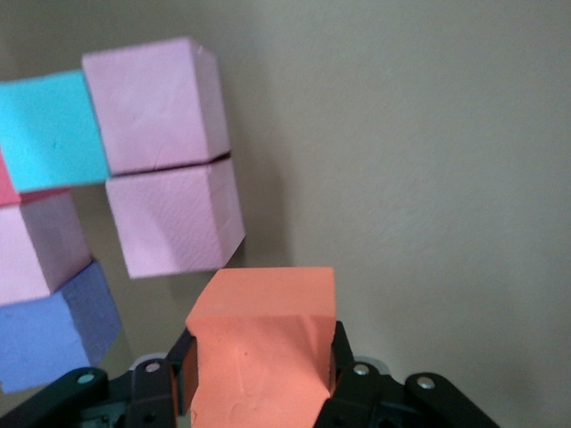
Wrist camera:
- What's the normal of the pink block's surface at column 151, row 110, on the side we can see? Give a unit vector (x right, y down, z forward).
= (-0.04, 0.28, -0.96)
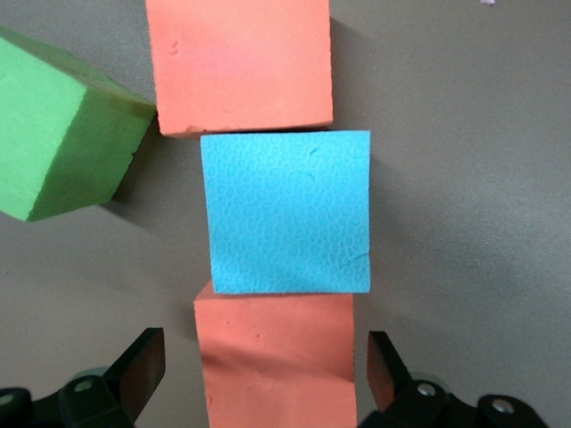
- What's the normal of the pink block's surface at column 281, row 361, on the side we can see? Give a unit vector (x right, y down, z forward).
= (-0.06, 0.16, -0.99)
